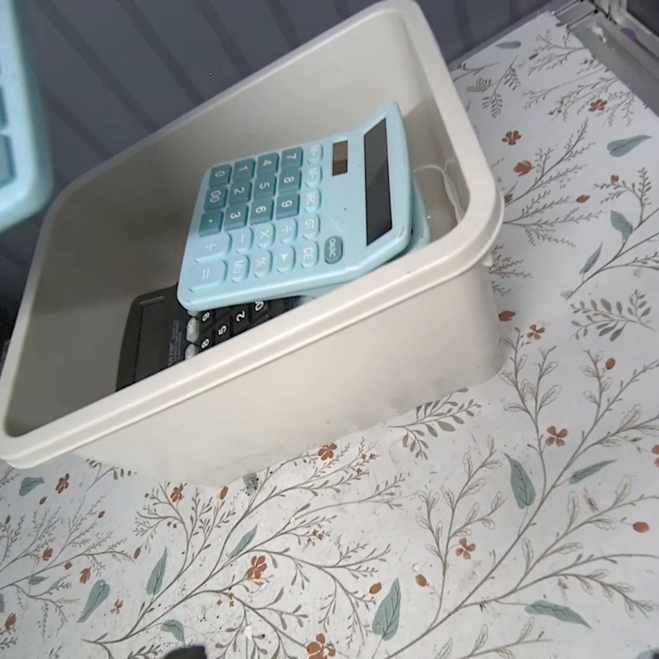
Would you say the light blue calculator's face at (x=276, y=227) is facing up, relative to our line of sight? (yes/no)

yes

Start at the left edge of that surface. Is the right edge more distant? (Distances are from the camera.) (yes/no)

no

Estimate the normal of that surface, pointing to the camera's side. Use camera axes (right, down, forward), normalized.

(-0.33, -0.58, -0.74)

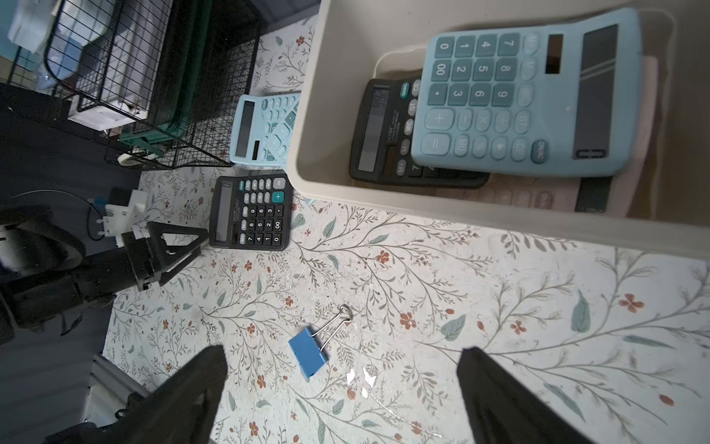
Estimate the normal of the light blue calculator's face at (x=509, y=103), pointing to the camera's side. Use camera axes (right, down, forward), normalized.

(-0.24, -0.12, -0.96)

